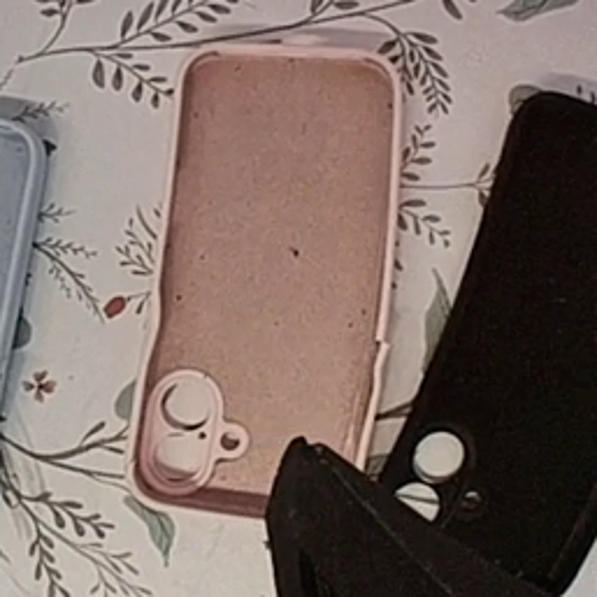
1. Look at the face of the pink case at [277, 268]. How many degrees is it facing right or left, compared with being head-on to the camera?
Left by 2°.
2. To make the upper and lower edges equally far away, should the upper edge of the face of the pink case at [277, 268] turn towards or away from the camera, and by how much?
Turn it towards the camera by 3°.
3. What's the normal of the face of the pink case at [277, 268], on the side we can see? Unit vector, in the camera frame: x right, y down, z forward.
(0.00, -0.01, -1.00)
